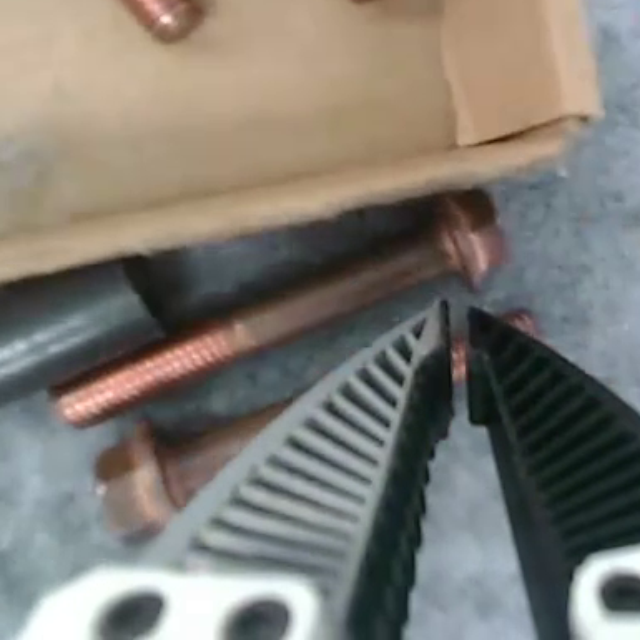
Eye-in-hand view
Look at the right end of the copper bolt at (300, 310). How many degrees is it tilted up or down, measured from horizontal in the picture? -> 23 degrees up
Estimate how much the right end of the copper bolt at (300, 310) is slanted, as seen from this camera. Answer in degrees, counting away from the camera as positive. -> -2
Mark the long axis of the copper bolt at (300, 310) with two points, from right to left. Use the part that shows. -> (501, 223) and (59, 415)
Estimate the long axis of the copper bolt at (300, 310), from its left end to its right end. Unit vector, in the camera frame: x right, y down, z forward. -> (0.91, -0.41, -0.02)
